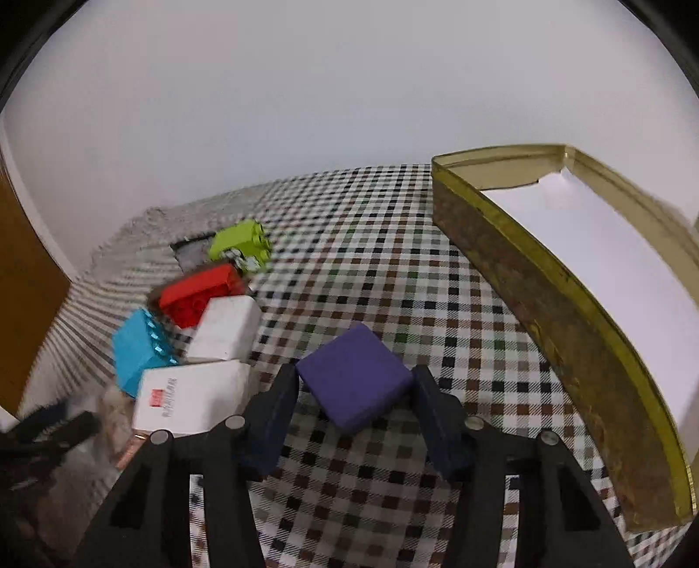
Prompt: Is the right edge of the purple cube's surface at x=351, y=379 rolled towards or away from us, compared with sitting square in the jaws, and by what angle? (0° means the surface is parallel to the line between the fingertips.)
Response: Towards us by 7°.

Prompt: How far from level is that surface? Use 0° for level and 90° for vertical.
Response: 4°.

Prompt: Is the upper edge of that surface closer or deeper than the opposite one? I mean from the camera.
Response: Deeper.

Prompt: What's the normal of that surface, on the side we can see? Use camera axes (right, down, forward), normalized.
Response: (-0.13, -0.67, -0.73)

